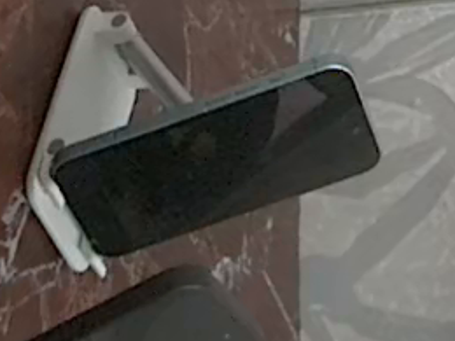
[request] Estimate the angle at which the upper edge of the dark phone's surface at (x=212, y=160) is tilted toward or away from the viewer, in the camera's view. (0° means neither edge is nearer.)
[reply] Toward the viewer by 50°
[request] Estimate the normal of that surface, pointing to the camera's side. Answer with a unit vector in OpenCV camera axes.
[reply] (0.11, 0.76, -0.64)
